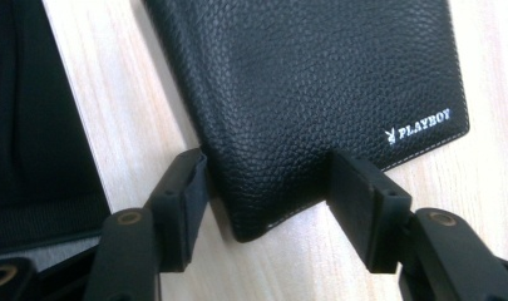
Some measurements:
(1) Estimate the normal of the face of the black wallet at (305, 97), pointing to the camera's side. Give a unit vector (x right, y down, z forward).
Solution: x=0.26, y=0.05, z=-0.96
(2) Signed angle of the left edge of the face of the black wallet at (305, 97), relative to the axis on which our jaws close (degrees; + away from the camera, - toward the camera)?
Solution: -12
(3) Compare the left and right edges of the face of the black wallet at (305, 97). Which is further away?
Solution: Right
